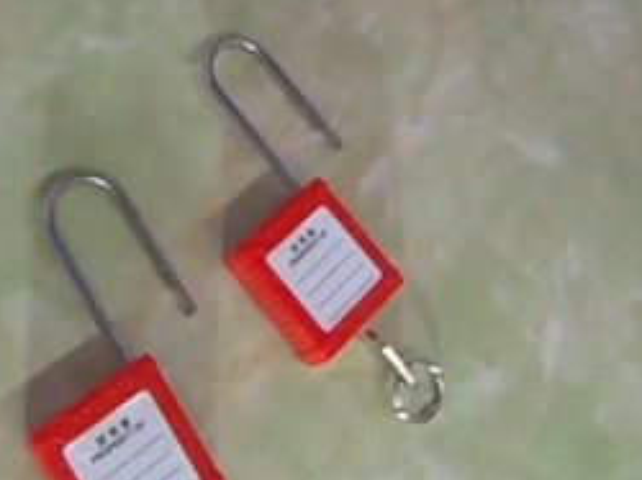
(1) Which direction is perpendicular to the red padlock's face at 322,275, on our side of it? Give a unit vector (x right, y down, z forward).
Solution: [0.33, -0.17, -0.93]
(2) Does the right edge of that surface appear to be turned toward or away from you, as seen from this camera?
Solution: away from me
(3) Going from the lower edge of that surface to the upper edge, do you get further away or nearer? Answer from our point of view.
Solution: further away
